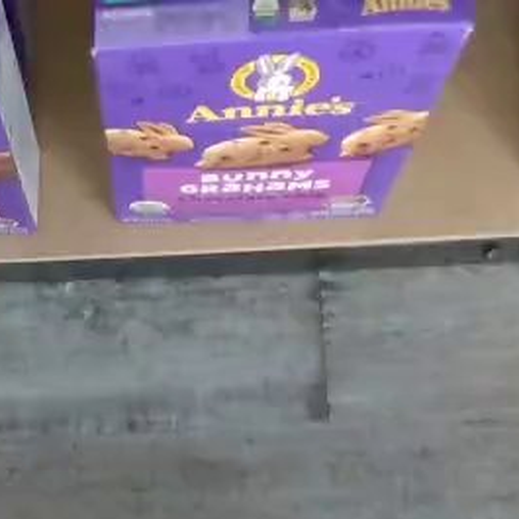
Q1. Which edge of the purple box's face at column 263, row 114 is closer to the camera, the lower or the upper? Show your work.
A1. Normal (right, down, forward): x=0.04, y=0.95, z=-0.30
Result: upper

